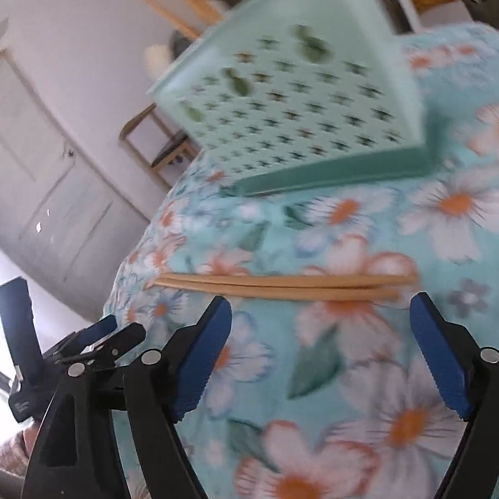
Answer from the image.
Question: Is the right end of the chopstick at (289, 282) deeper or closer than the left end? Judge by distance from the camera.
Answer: Closer

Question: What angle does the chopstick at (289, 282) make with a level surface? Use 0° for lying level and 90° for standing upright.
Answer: 1 degree

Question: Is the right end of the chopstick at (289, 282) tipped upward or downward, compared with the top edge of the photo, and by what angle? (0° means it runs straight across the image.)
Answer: Down by 1 degree

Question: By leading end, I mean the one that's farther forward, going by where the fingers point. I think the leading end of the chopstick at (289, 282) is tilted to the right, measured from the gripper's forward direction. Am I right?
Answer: No

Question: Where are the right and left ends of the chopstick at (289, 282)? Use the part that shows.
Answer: (417, 279) and (161, 276)

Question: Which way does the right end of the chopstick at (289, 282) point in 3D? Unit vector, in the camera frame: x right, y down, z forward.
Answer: (0.71, -0.05, -0.70)

